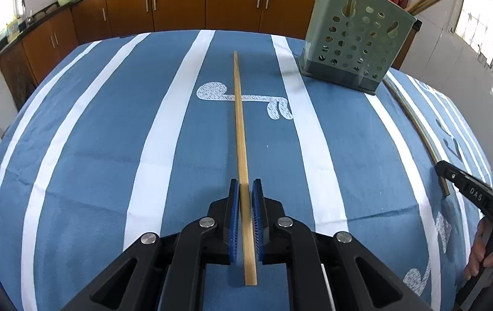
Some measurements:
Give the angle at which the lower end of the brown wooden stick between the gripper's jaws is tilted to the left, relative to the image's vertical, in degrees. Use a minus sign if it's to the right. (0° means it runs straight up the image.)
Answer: -4
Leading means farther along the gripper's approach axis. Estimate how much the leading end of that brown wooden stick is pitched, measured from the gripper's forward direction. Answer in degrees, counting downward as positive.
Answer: -34
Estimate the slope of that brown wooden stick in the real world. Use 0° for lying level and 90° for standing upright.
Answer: 2 degrees
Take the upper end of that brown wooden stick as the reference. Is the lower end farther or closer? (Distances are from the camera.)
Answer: closer
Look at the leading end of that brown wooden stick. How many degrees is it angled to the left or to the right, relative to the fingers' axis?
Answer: to the left by 5 degrees
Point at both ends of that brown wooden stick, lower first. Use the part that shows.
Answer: (251, 285) and (235, 51)
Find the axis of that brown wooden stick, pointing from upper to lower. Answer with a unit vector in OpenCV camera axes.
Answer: (0.07, 0.81, -0.58)
